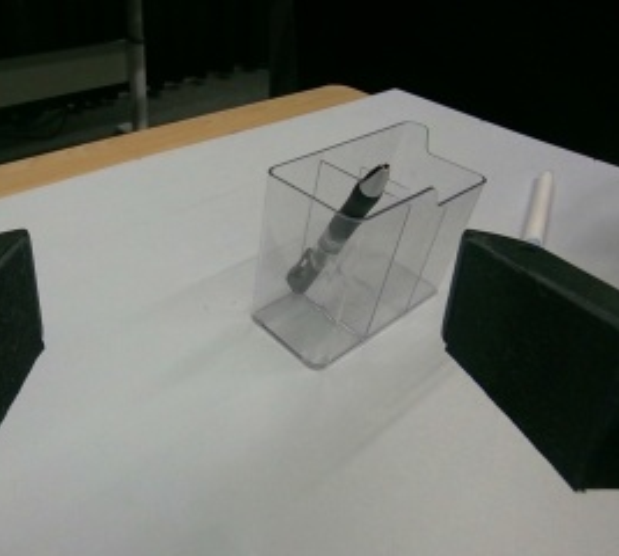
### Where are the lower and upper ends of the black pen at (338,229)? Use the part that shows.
(292,289) and (388,165)

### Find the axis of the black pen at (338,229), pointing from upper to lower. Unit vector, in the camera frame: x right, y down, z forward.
x=-0.41, y=0.52, z=0.75

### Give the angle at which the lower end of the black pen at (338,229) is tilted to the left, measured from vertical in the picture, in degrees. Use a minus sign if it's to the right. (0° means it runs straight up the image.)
38

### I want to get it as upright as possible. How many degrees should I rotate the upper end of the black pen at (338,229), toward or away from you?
Turn it away from me by 13°.

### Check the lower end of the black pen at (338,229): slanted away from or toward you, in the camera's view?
Away.

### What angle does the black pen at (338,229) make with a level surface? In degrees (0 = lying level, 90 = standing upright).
68°.

